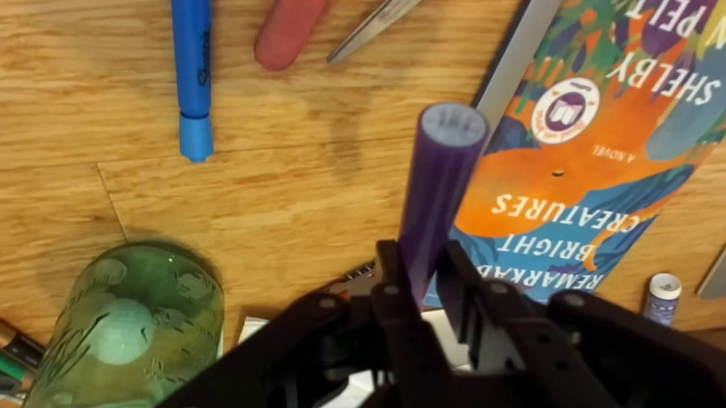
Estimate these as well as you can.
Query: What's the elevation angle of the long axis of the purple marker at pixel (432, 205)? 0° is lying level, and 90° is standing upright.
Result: 12 deg
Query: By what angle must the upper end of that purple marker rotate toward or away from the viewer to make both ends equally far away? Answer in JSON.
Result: {"turn": "away", "degrees": 49}
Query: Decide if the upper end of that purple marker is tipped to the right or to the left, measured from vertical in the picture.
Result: right
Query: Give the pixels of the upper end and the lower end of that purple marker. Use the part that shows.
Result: (460, 103) and (405, 303)
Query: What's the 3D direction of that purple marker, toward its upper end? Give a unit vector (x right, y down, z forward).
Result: [0.06, -0.67, -0.74]
